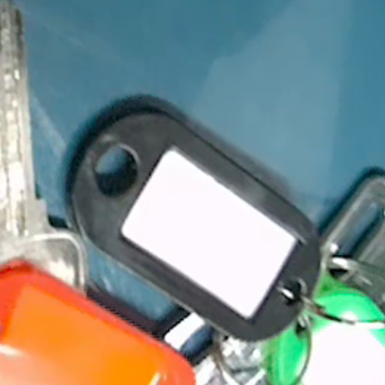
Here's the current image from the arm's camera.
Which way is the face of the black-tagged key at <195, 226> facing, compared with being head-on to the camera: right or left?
Right.
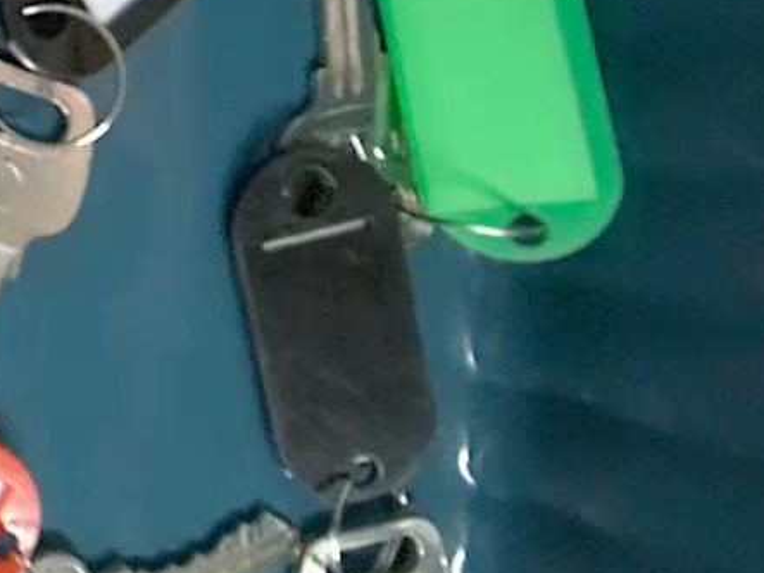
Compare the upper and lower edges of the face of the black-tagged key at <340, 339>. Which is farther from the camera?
Lower.
